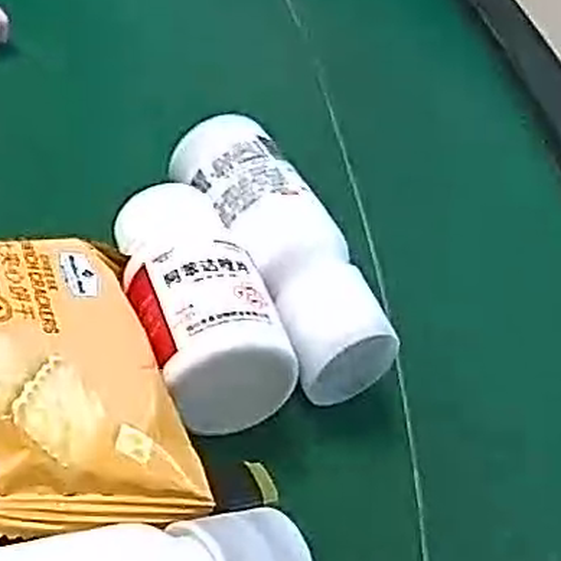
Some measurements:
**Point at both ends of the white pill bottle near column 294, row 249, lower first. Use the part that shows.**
column 368, row 388 and column 208, row 117

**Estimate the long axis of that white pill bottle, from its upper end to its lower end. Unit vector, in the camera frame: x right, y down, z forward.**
x=0.46, y=0.79, z=-0.41

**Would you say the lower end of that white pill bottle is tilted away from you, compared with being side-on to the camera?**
no

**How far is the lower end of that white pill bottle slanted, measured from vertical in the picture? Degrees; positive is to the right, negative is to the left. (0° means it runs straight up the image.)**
31

